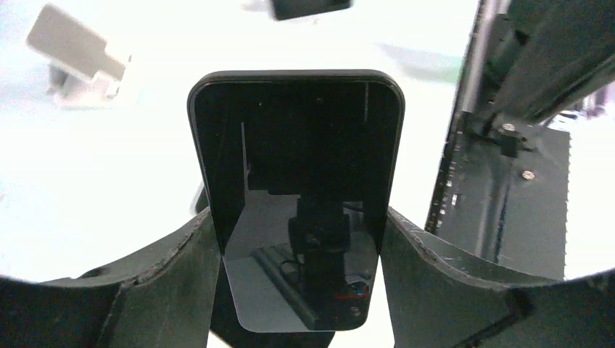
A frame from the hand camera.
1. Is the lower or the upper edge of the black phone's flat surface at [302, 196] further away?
lower
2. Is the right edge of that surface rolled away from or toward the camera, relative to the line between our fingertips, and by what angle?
0 degrees
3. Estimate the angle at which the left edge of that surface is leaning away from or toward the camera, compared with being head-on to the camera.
2 degrees away
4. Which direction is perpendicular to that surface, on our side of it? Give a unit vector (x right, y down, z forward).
[-0.01, 0.53, -0.85]
